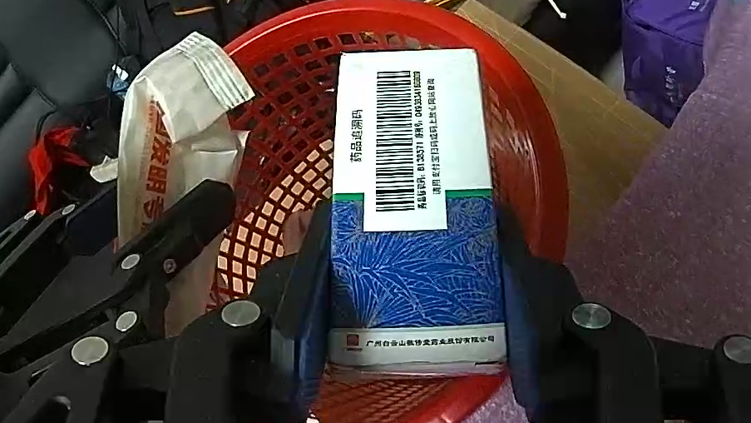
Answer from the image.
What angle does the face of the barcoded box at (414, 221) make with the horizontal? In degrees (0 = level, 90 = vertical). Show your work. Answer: Normal (right, down, forward): (-0.08, -0.36, -0.93)
Up: (-0.38, -0.38, -0.84)
Result: 18 degrees
